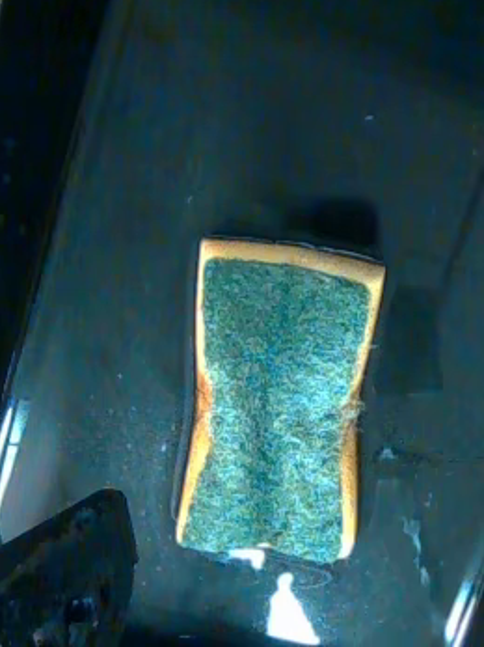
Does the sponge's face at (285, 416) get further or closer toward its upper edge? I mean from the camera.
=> Closer.
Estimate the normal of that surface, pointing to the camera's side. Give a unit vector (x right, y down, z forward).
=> [-0.12, 0.21, -0.97]
